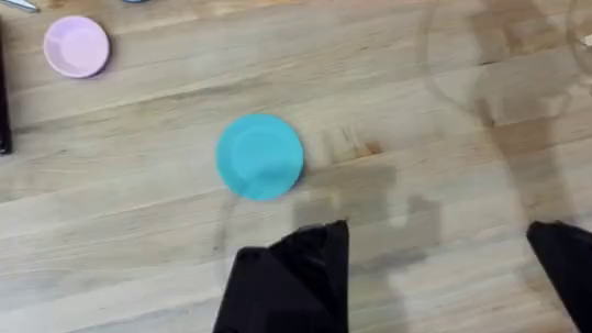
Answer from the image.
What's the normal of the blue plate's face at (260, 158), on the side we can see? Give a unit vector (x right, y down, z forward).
x=-0.10, y=-0.08, z=-0.99

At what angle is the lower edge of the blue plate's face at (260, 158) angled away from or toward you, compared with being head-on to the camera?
6 degrees toward

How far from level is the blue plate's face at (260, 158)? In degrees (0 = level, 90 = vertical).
2 degrees

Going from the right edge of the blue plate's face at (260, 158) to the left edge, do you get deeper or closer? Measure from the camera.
Deeper

